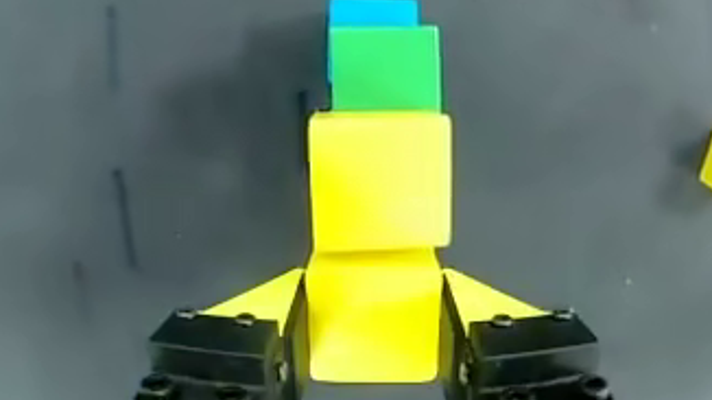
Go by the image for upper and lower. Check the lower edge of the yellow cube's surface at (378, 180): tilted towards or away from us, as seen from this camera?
away from us

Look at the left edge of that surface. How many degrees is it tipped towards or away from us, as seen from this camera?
towards us by 3 degrees

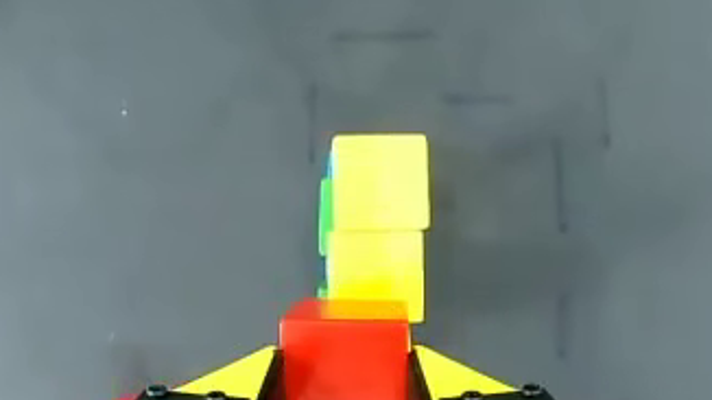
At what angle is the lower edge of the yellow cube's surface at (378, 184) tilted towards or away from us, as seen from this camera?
towards us by 3 degrees

